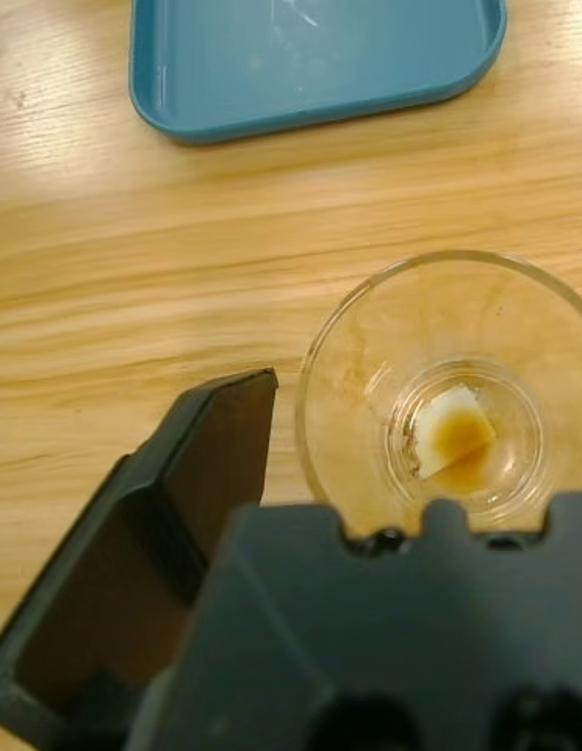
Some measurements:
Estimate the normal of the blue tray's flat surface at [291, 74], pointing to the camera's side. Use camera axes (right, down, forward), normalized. [-0.38, -0.22, -0.90]
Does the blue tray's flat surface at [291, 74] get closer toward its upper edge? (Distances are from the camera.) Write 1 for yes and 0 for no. 0
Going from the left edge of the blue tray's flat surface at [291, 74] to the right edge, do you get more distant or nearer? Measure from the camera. nearer
